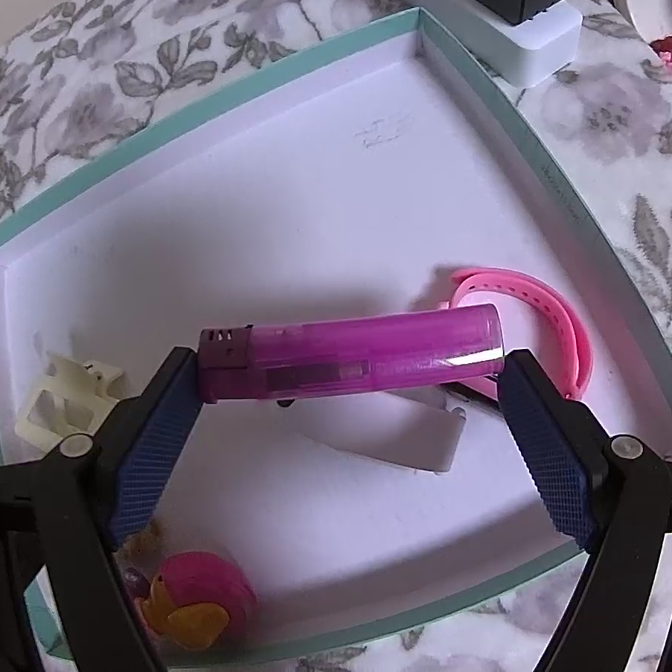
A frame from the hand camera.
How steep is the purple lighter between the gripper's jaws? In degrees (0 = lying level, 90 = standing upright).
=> 9°
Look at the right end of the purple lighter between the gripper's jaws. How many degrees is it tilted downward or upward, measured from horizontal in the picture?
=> up by 6°
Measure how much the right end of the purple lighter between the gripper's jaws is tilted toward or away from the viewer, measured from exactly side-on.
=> 0°
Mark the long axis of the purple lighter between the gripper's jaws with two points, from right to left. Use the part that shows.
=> (502,337) and (197,369)
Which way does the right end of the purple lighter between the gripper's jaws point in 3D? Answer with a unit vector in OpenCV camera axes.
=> [0.99, -0.10, -0.02]
